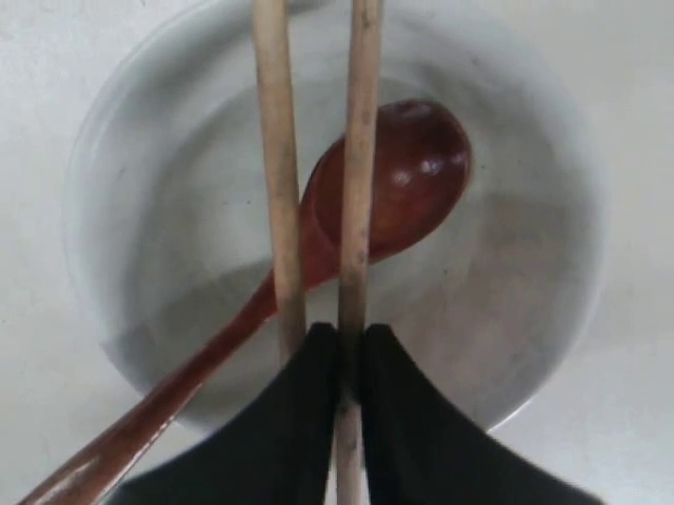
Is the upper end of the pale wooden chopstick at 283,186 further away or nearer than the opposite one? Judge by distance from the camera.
Nearer.
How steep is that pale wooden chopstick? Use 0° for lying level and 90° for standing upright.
2°.
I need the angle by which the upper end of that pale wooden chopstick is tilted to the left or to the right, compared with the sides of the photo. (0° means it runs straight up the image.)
5° left.
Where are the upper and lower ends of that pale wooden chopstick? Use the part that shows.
268,0 and 297,359
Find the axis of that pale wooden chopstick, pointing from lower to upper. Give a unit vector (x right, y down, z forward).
x=-0.04, y=-0.93, z=-0.37
